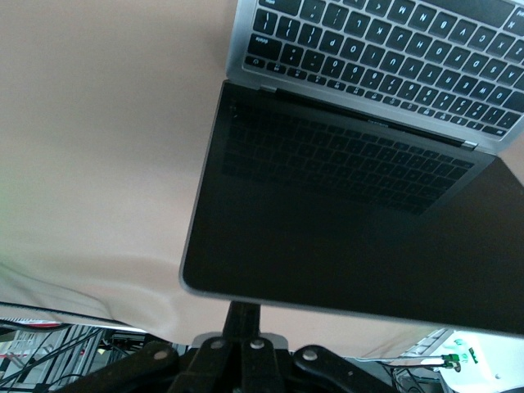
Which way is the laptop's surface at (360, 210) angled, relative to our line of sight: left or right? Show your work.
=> Normal (right, down, forward): x=0.25, y=-0.70, z=-0.67
Result: Right.
